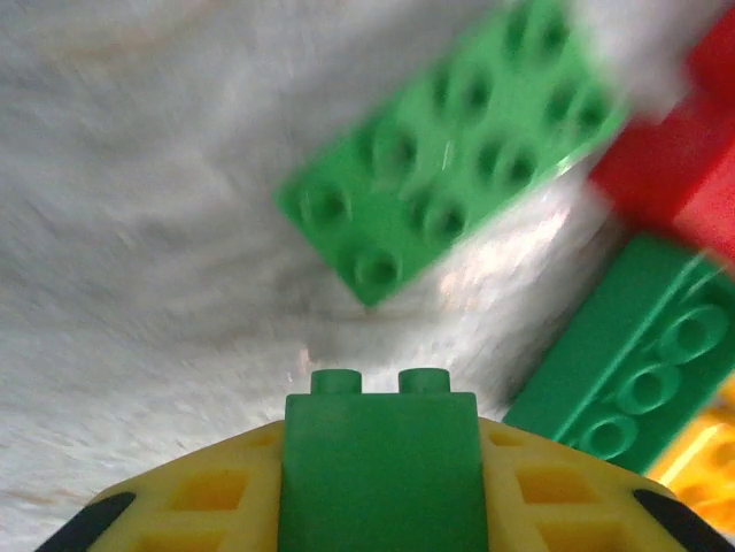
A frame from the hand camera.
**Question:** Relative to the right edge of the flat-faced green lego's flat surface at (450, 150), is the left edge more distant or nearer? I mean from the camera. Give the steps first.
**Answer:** Normal (right, down, forward): x=0.10, y=0.34, z=-0.93
Result: Nearer.

